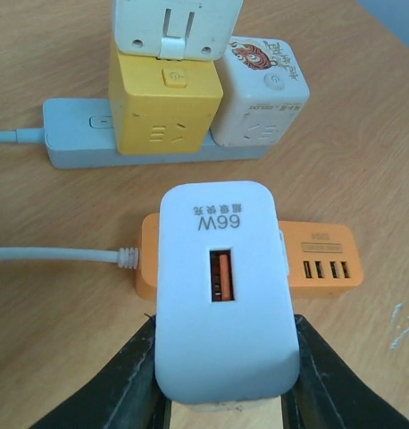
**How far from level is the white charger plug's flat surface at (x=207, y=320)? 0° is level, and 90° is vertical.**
18°

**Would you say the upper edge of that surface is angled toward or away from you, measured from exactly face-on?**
away

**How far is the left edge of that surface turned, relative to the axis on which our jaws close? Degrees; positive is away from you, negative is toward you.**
-2

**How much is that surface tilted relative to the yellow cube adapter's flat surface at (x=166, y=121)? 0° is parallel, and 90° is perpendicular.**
82°

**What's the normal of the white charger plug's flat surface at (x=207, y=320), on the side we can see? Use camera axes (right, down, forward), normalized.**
(-0.03, -0.51, -0.86)

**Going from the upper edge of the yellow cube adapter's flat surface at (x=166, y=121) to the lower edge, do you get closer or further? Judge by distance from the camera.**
further

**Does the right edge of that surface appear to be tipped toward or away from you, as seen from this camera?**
away

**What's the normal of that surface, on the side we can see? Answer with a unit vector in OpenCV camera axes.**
(0.24, 0.90, -0.37)

